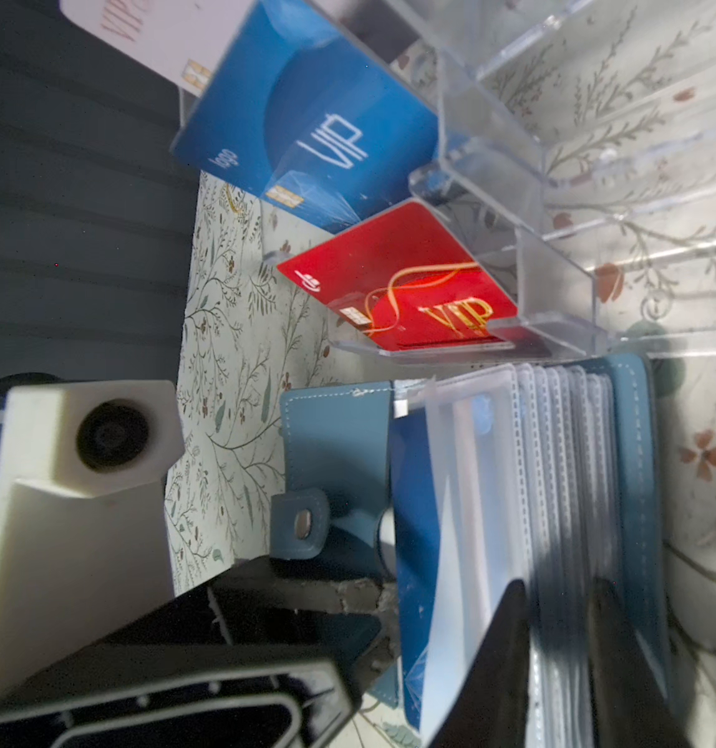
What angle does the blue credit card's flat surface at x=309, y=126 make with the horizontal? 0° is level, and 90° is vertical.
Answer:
77°
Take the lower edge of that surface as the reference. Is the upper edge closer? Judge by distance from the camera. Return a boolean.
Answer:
True
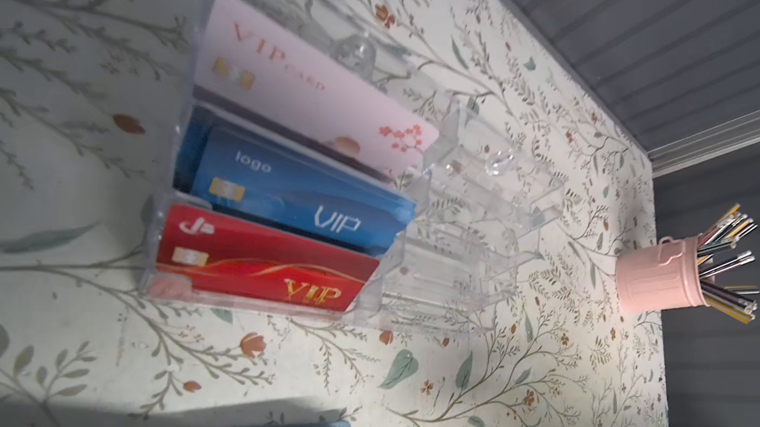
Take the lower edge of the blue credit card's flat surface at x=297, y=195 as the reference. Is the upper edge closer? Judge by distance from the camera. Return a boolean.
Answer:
True
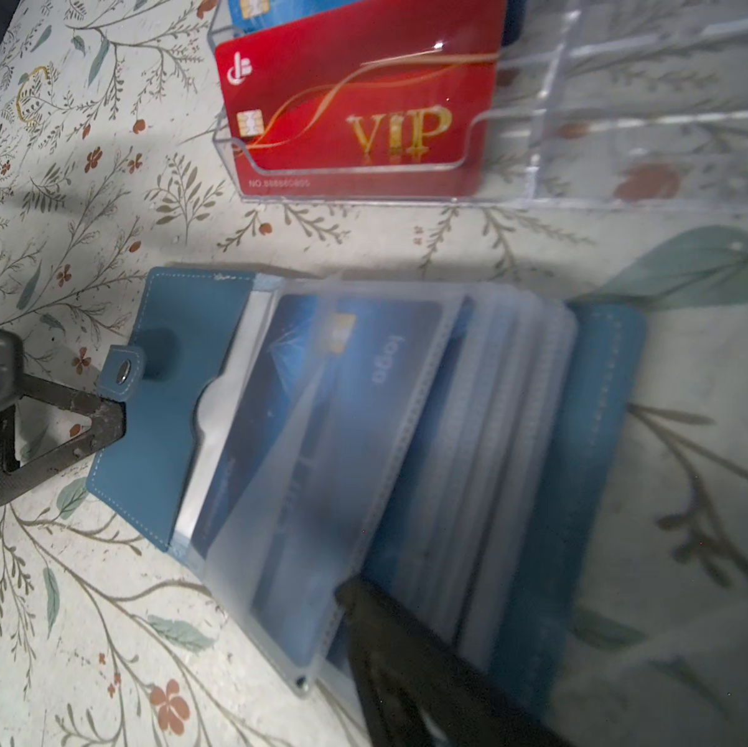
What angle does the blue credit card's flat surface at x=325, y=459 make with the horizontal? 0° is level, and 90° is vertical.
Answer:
15°
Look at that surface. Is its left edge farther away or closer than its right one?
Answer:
Farther away
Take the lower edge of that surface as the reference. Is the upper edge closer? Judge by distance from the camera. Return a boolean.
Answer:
False
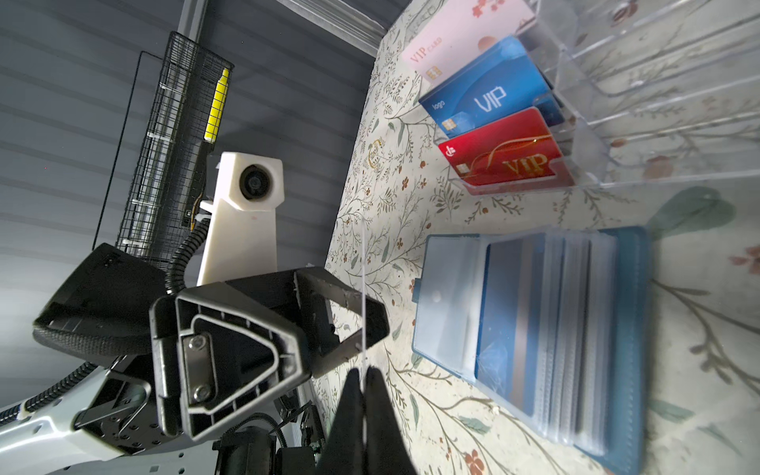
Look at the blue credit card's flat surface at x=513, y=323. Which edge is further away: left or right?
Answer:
Left
